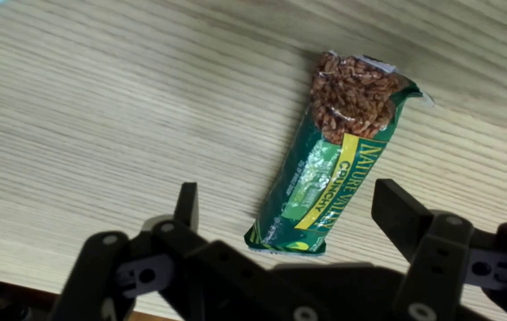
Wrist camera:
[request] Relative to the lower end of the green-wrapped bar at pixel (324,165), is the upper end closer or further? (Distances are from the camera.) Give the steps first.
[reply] Ends: upper (377,59); lower (275,262)
Axis, lower to upper (right, down, forward): x=0.30, y=-0.82, z=-0.49
Result: Closer
